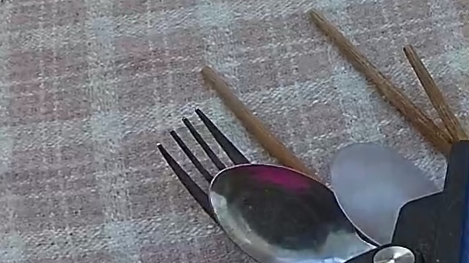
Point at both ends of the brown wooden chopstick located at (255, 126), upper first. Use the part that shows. (201, 68) and (311, 182)
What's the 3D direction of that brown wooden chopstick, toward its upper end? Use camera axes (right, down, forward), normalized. [-0.67, -0.69, 0.28]
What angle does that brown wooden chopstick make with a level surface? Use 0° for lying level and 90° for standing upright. 2 degrees.
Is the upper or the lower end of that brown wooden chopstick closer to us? The lower end.
